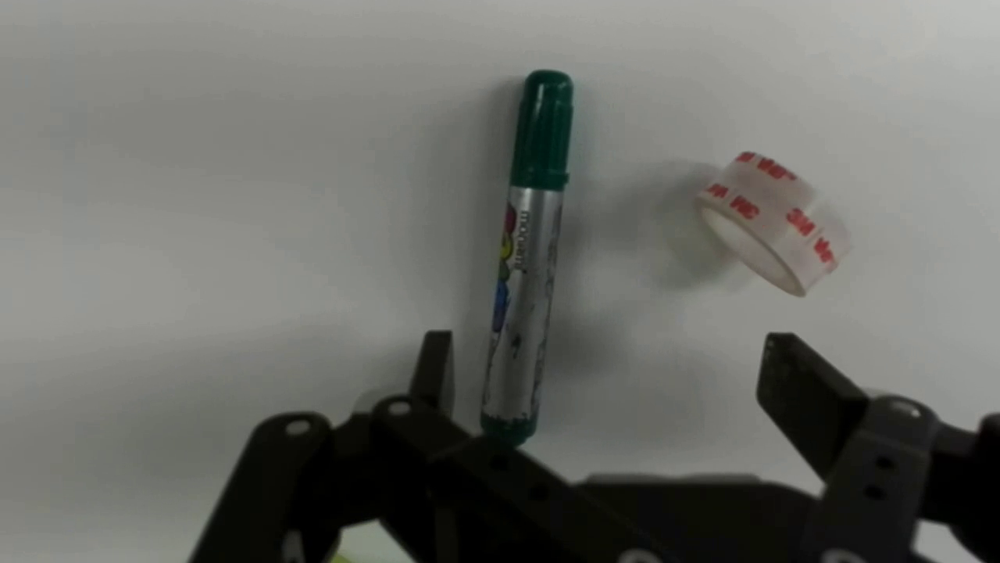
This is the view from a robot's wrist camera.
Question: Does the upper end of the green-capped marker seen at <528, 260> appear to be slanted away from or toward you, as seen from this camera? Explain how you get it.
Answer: Ends: upper <554, 71>; lower <502, 443>
Axis, lower to upper (right, down, forward): x=0.13, y=-0.97, z=-0.20
Result: Toward

